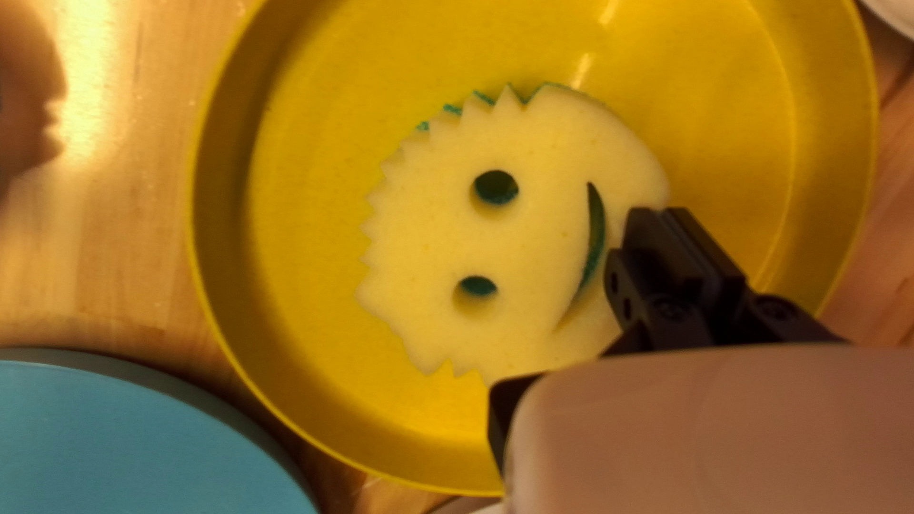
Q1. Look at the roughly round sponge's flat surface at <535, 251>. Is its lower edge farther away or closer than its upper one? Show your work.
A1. Normal (right, down, forward): (-0.04, 0.28, -0.96)
Result: farther away

